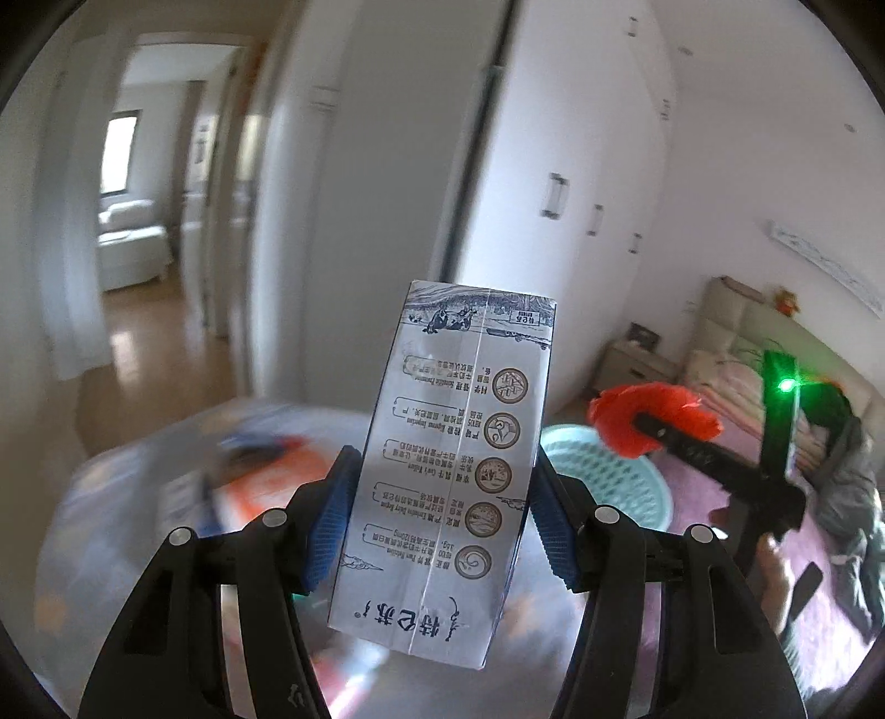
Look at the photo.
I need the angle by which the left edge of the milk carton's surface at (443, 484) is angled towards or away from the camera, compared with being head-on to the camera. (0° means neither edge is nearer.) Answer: Away by 8°
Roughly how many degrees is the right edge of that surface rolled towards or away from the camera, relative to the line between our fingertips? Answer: Towards by 8°
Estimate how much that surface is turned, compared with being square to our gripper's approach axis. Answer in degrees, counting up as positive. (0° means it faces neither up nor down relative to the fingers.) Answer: 40
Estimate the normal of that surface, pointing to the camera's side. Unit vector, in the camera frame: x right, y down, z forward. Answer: (-0.13, -0.43, -0.89)
